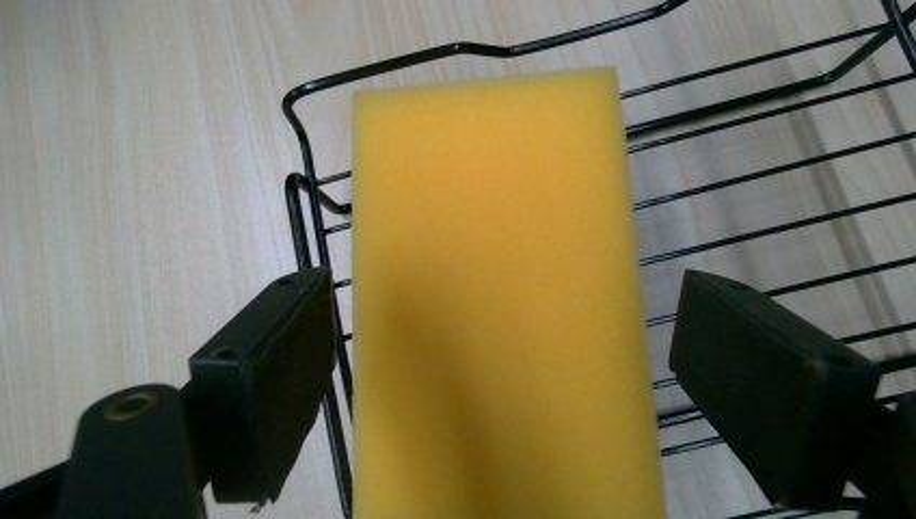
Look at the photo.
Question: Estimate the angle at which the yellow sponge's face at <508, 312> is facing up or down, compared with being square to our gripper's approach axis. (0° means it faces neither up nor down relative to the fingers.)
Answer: Up by 30°

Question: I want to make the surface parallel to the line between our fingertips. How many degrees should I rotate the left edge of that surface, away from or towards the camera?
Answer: Turn it towards the camera by 6°

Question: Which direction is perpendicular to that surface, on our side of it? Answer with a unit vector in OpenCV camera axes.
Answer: [-0.09, -0.20, -0.98]

